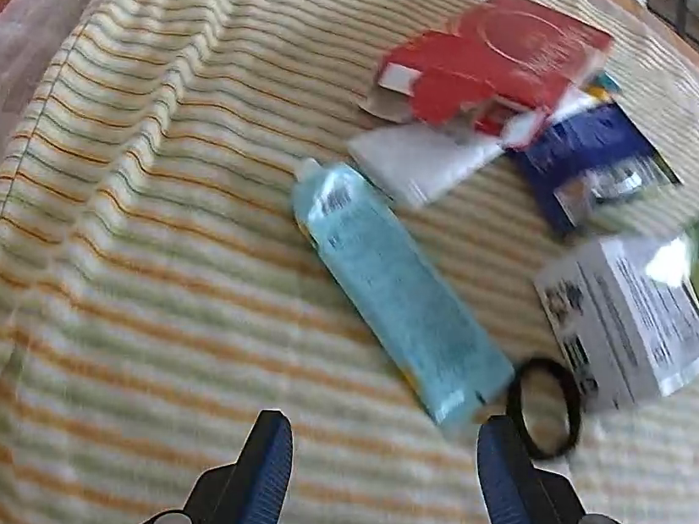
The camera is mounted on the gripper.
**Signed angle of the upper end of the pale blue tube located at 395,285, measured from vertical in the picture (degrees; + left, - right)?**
35

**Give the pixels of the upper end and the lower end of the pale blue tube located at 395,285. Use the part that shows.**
307,161 and 483,409

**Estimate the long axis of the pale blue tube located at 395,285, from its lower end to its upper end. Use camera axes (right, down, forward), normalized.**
(-0.58, -0.81, 0.07)

